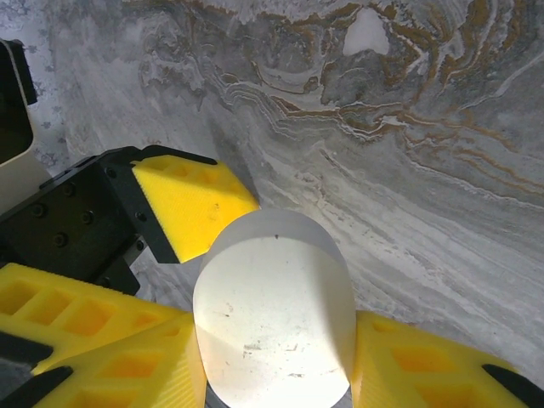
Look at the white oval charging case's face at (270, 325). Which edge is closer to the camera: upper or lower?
the upper edge
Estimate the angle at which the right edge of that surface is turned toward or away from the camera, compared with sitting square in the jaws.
toward the camera by 5°
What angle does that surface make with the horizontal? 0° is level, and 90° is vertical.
41°
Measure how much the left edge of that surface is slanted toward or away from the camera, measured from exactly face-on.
away from the camera by 6°
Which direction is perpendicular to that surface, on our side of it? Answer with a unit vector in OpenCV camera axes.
[-0.09, 0.19, -0.98]
